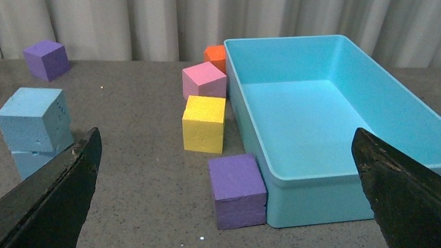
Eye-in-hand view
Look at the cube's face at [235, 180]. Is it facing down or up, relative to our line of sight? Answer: up
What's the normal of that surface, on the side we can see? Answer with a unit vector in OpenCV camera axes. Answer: (0.01, -0.74, -0.67)
